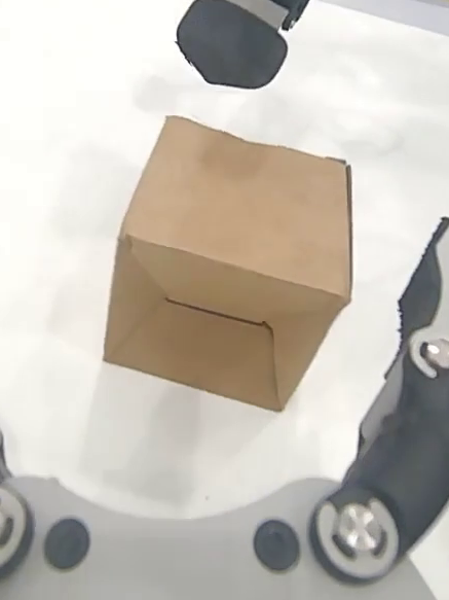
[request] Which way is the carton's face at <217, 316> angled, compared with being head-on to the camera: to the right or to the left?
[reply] To the left
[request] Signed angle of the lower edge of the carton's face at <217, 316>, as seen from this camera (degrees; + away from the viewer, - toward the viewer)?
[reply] 52
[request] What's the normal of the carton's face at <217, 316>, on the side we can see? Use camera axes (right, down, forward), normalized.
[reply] x=-0.14, y=0.76, z=-0.63
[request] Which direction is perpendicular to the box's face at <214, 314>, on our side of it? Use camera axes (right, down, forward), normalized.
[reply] x=-0.14, y=0.76, z=-0.63
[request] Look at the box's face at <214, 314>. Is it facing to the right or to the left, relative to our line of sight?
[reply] To the left
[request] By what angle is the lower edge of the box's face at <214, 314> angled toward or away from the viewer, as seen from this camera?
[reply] 52° away from the viewer
